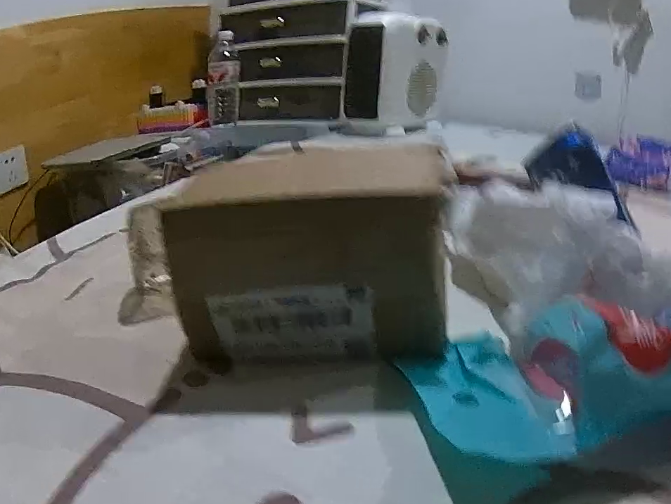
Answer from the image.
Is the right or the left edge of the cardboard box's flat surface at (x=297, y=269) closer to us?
right

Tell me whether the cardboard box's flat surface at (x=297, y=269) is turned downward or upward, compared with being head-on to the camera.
down

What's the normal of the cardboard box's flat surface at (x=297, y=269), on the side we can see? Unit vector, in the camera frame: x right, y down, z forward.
x=-0.10, y=0.39, z=-0.92

